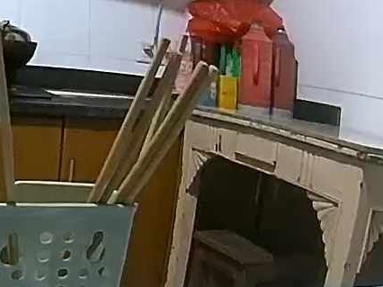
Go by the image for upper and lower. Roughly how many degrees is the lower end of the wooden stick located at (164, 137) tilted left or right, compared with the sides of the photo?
33° left
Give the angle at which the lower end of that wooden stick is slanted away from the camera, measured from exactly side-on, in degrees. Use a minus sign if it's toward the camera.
14
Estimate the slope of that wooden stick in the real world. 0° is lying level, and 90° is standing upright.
63°
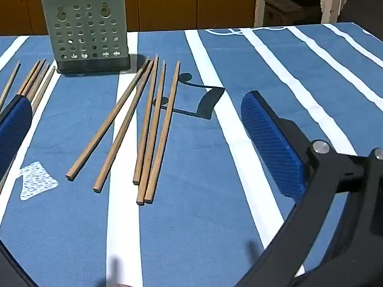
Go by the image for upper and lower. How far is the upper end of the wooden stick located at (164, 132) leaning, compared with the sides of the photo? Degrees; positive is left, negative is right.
-12
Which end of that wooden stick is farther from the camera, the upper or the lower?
upper
